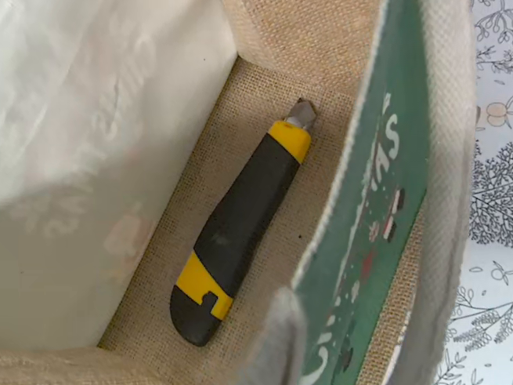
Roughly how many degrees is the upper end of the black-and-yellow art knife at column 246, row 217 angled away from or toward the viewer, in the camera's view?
Away by 5°
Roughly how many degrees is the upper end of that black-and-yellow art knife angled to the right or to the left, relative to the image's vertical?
Right by 28°
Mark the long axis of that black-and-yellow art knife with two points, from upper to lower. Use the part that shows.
column 307, row 101 and column 182, row 338
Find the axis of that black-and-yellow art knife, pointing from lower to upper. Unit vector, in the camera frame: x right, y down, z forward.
x=0.49, y=-0.86, z=0.13
